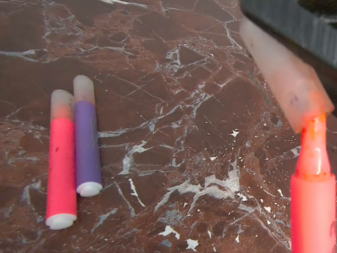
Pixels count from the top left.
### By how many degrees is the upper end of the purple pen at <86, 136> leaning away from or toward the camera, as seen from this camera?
away from the camera by 43°

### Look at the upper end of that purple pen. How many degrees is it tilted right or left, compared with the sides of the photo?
left by 3°

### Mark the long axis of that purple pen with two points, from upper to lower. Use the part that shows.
<82, 75> and <89, 196>

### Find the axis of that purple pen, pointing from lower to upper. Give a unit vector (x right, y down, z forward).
x=-0.15, y=-0.73, z=0.67

